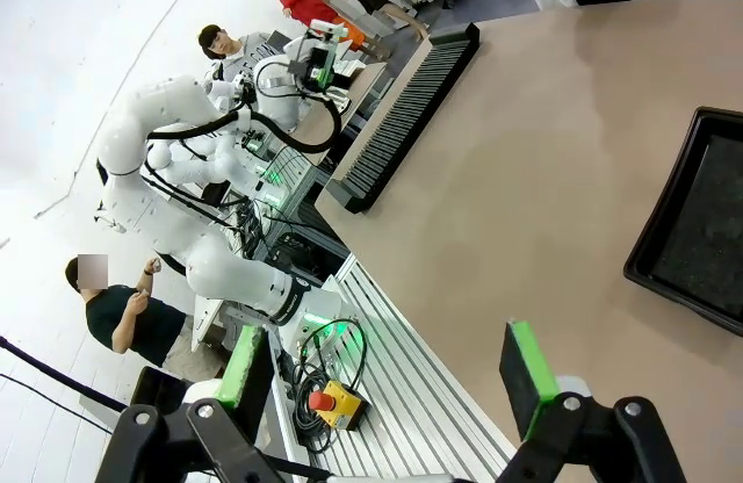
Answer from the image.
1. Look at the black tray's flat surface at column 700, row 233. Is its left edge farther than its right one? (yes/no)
yes
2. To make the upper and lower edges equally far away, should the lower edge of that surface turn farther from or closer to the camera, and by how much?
turn it 29° farther from the camera
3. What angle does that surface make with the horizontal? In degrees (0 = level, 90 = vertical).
3°
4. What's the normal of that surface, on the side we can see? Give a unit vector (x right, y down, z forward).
[-0.78, -0.47, -0.41]
